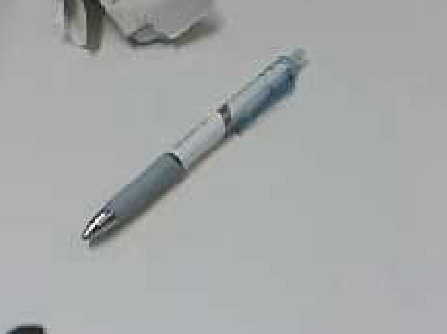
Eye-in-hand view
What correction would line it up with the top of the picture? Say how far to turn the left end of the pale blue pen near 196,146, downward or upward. turn it up by 40 degrees
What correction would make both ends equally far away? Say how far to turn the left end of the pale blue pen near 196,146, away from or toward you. turn it away from me by 27 degrees
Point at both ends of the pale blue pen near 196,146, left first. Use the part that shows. 84,239 and 306,55
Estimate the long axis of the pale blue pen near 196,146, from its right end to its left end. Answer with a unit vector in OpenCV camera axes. x=-0.67, y=0.58, z=-0.46
